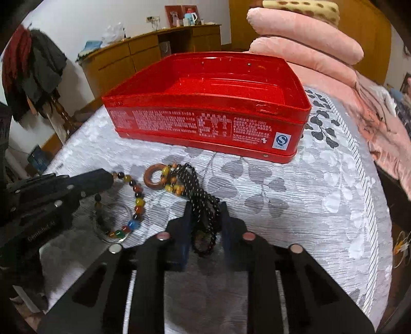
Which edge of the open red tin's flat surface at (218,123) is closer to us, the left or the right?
Right
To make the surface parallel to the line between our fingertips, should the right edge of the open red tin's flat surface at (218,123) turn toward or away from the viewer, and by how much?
Turn it away from the viewer by 17°
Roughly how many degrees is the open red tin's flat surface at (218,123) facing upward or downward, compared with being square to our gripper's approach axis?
Down by 38°
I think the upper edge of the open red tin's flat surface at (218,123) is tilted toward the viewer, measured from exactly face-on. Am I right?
Yep
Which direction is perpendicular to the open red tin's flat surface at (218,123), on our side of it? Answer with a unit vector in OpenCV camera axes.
x=-0.30, y=0.75, z=-0.59
